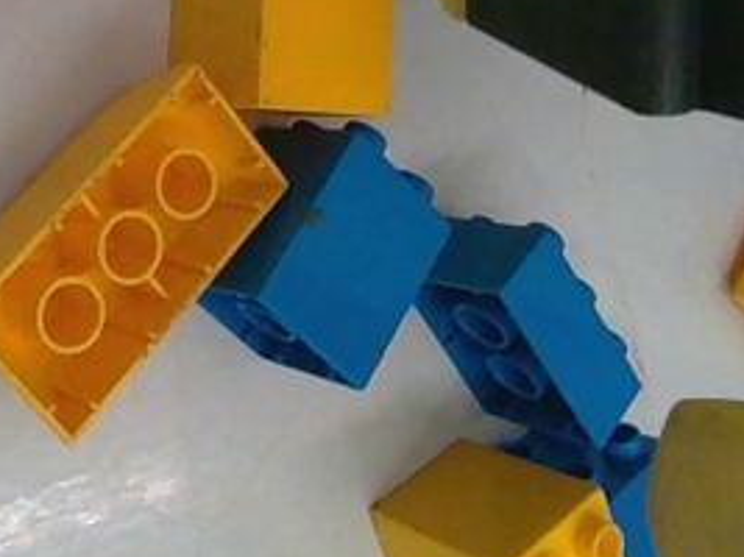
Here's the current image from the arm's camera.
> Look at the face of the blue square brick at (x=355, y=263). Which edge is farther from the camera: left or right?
The right edge
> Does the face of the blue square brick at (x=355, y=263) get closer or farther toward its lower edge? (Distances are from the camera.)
Farther
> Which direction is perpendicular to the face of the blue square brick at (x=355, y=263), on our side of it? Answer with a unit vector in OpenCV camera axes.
(0.67, 0.12, -0.74)
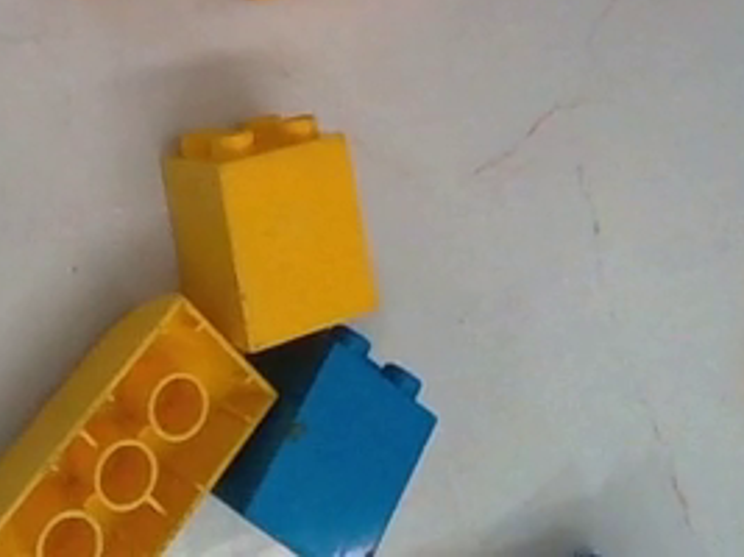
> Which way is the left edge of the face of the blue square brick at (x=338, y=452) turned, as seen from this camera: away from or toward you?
Toward me
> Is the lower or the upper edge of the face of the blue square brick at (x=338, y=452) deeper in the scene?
The lower edge
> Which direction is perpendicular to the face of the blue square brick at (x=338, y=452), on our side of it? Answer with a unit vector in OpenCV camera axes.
(0.54, 0.11, -0.83)
